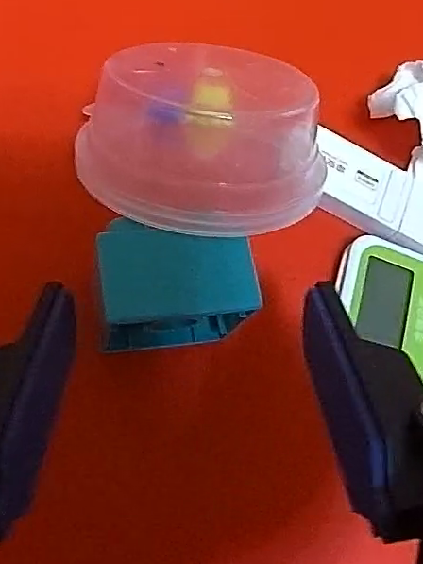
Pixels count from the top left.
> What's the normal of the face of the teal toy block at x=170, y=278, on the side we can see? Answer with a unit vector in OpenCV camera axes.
x=0.20, y=-0.30, z=-0.93
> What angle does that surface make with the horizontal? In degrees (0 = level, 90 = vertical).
1°
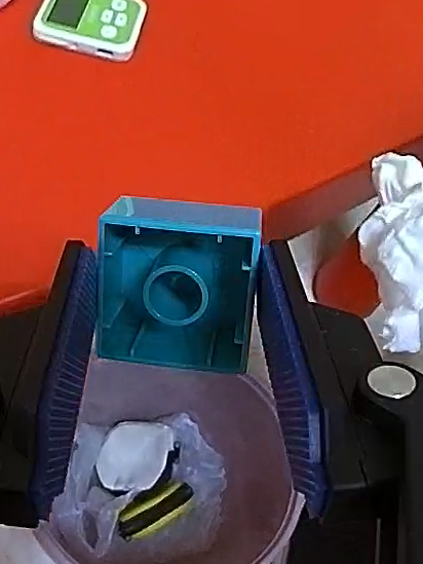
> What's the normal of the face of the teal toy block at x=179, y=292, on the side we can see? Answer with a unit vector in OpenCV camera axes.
x=-0.07, y=0.35, z=-0.93
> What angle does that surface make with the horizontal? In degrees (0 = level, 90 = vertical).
49°
